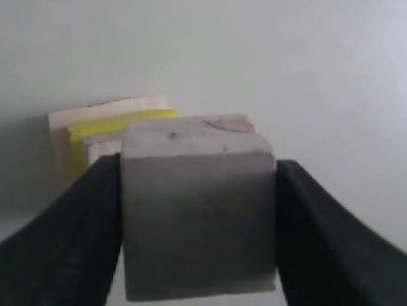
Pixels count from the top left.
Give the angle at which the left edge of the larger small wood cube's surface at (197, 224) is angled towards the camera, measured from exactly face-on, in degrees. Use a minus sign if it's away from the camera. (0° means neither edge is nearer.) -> 4
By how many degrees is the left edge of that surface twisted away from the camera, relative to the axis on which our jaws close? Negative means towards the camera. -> -3
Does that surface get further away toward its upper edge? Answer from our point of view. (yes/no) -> no
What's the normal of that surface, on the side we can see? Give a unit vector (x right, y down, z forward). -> x=0.07, y=0.30, z=-0.95
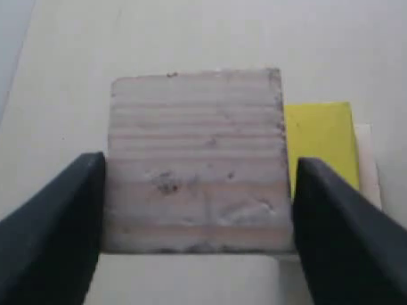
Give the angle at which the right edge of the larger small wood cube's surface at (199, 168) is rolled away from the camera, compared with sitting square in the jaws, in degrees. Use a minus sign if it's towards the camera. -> -10
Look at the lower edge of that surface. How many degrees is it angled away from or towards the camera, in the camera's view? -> 8° towards
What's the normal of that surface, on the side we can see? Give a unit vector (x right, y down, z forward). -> x=-0.16, y=-0.17, z=-0.97
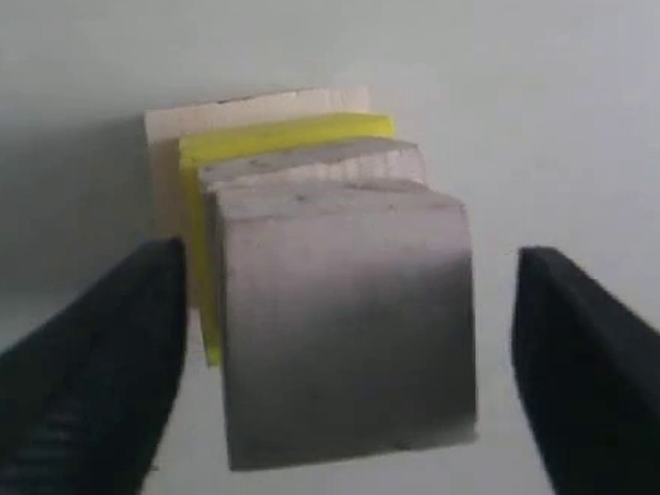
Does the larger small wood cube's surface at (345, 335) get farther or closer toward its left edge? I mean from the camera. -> closer
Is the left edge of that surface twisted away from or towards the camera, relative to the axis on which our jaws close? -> towards
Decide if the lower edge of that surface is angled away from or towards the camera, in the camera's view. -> away
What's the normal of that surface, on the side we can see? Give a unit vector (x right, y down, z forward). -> x=0.15, y=0.17, z=-0.97
